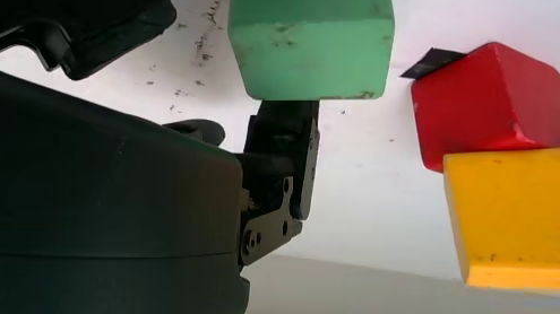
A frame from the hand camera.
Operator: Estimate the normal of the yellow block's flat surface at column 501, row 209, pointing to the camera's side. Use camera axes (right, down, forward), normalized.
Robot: x=-0.23, y=-0.32, z=-0.92
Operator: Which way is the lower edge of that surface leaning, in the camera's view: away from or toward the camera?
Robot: toward
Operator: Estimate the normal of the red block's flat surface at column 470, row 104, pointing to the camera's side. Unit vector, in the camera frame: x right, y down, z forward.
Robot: x=-0.83, y=-0.25, z=-0.50
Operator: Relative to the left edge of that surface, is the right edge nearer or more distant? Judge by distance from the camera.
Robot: nearer
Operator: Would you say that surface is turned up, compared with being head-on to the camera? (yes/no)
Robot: yes
